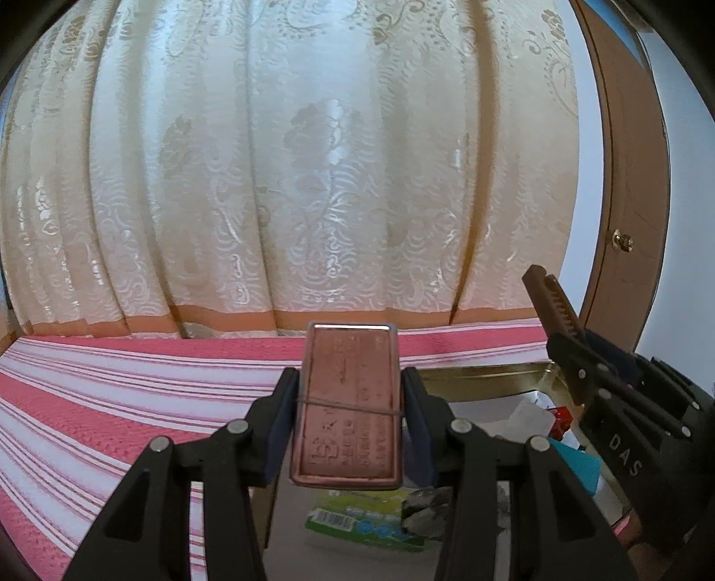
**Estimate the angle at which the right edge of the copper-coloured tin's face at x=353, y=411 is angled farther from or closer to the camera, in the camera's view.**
3° farther from the camera.

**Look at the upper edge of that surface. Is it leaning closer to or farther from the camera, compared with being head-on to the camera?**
Farther from the camera.

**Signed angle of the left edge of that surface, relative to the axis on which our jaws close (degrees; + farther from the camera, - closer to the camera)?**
-1

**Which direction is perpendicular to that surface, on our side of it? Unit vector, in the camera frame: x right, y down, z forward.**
x=0.05, y=-0.66, z=-0.75

